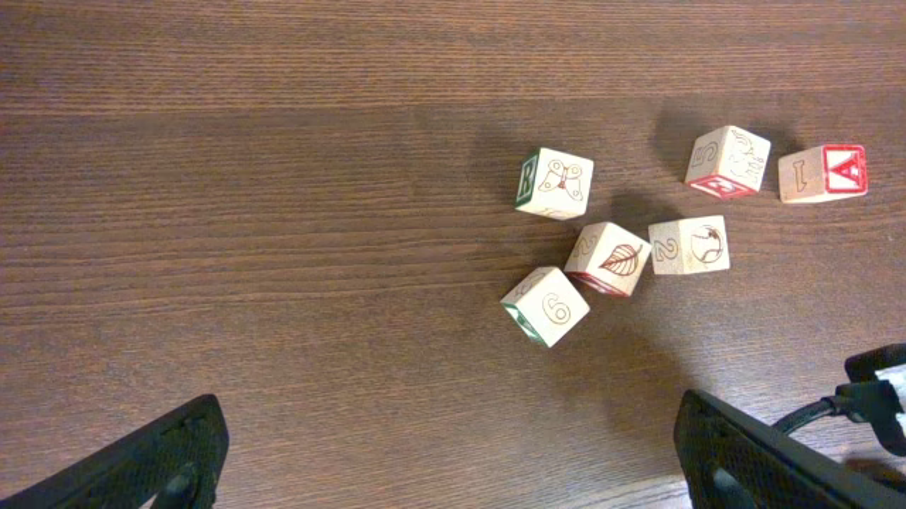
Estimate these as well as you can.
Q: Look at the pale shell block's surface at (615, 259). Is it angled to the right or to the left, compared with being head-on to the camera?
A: Right
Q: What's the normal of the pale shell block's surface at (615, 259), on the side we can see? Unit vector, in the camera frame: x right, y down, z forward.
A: (0.14, -0.04, -0.99)
